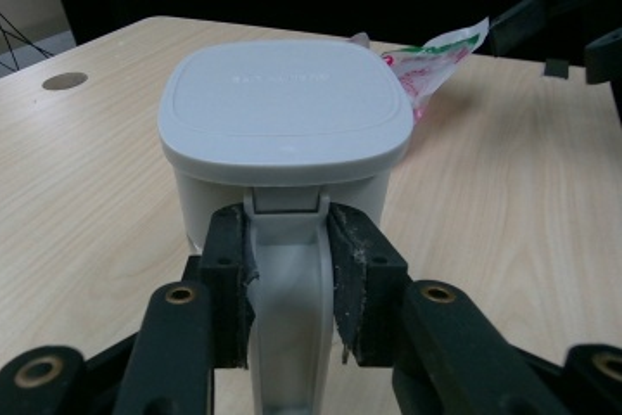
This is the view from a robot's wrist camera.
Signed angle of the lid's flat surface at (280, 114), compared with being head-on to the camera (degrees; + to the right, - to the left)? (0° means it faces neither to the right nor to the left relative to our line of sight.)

1

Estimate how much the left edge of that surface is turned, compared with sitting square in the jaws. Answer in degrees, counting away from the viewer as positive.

2

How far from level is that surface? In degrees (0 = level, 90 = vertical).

8 degrees.

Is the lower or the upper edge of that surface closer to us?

The lower edge.

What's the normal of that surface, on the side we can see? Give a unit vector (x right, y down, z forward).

(0.07, -0.65, -0.76)

